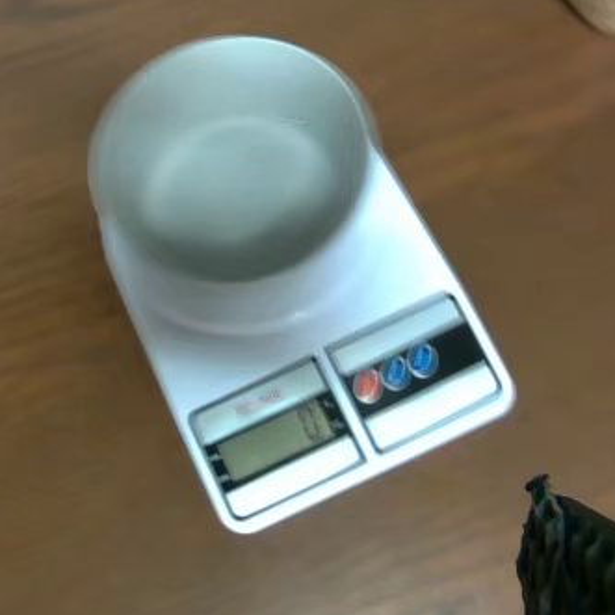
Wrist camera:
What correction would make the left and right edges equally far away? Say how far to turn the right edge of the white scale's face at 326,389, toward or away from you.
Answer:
Turn it toward me by 5°
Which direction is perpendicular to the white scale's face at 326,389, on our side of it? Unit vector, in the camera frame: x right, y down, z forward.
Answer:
x=0.06, y=-0.20, z=-0.98
